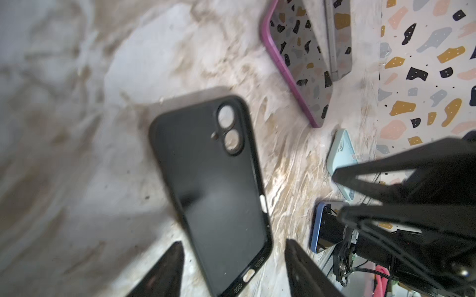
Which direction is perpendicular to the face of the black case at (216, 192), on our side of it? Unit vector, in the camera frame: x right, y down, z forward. x=0.65, y=0.08, z=-0.76
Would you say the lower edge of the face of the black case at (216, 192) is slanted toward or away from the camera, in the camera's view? Away from the camera.
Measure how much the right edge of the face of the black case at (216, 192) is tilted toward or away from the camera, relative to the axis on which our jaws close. 38° away from the camera.
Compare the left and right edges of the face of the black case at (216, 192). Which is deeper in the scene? The right edge.
